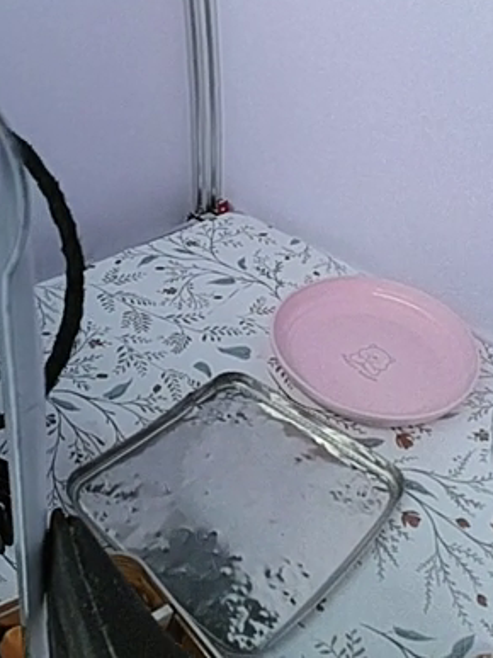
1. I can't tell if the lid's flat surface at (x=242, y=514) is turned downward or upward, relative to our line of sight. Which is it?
up
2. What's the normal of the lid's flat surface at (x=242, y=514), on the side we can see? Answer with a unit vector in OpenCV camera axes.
x=0.09, y=-0.81, z=-0.59
